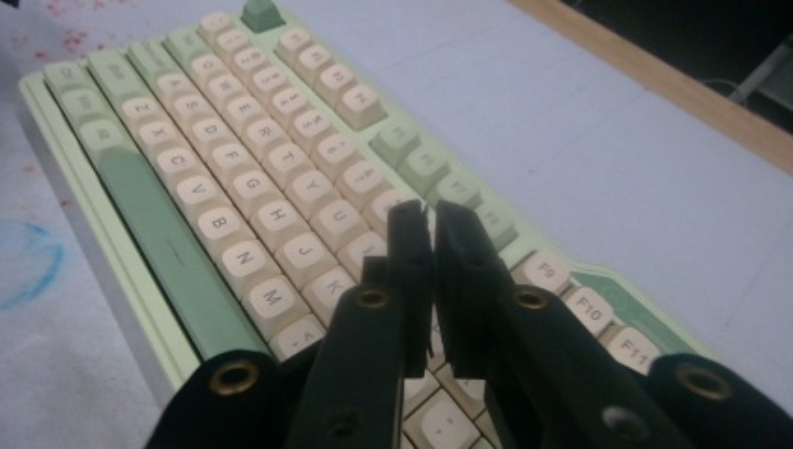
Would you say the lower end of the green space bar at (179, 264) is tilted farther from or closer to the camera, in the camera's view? closer to the camera
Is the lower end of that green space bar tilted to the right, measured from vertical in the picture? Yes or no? yes
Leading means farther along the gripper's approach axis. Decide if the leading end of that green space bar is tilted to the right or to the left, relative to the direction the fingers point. to the left
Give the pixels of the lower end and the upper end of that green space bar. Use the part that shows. (244, 366) and (109, 152)
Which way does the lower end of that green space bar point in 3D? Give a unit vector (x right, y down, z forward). x=0.64, y=0.67, z=-0.37
